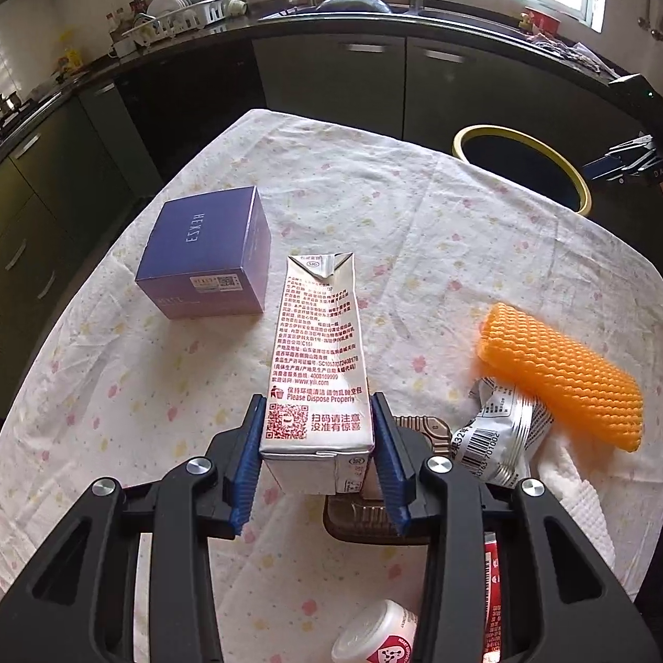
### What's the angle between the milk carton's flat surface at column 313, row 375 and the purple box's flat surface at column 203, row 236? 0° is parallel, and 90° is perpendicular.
19 degrees

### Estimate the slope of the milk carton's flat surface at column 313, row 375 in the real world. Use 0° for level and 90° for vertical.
19 degrees

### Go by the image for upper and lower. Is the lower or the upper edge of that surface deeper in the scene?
Upper

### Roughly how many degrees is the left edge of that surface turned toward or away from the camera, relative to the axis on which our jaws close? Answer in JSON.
{"direction": "none", "degrees": 0}

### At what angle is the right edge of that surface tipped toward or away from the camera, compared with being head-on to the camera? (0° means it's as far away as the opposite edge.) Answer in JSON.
{"direction": "away", "degrees": 1}

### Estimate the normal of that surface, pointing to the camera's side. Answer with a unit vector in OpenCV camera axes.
(0.05, -0.70, -0.72)

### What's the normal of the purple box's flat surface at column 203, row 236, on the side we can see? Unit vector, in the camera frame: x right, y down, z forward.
(-0.04, -0.44, -0.90)

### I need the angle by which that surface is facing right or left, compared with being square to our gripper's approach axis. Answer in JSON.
{"direction": "left", "degrees": 8}

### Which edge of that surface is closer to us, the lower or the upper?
Lower

